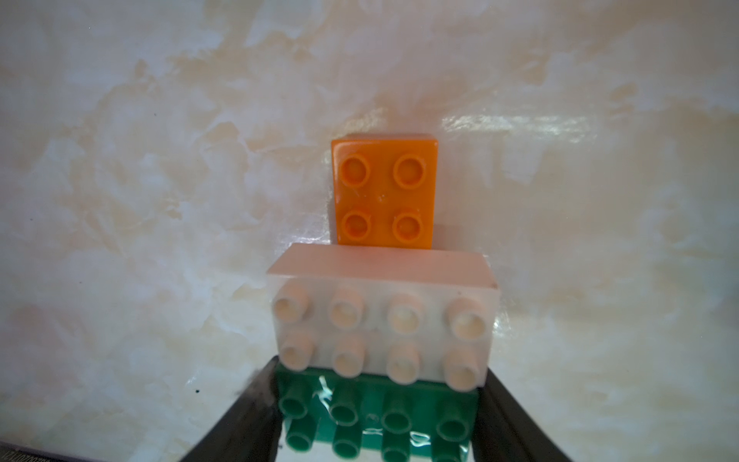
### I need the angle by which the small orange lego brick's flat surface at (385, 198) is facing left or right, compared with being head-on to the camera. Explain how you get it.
Normal (right, down, forward): [-0.12, 0.38, -0.92]
Result: 4 degrees left.

